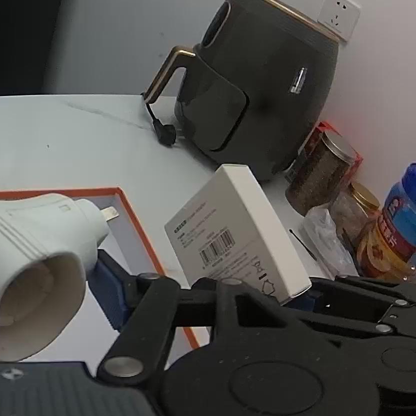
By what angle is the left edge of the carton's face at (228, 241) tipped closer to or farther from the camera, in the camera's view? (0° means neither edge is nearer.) farther by 35°
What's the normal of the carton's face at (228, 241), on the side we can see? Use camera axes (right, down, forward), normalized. [-0.62, 0.07, -0.78]
